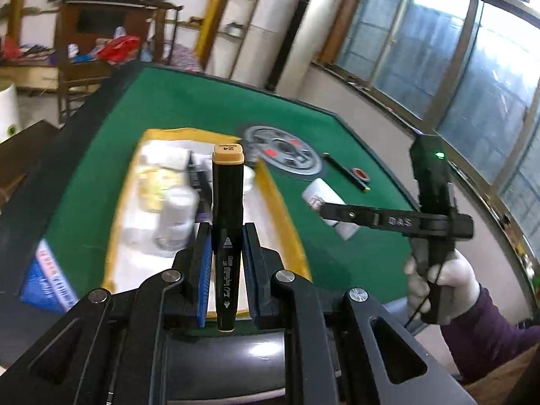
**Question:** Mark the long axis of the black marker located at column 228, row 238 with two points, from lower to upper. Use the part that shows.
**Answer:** column 227, row 331 and column 228, row 144

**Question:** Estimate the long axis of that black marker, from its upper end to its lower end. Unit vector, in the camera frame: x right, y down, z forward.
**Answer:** x=-0.03, y=0.98, z=0.20

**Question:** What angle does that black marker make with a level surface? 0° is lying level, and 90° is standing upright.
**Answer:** 54 degrees

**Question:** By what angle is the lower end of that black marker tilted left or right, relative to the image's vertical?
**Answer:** 0 degrees

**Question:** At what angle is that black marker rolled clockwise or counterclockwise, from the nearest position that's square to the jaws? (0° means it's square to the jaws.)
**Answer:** 0 degrees

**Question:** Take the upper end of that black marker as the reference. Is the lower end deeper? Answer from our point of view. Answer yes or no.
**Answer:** Yes

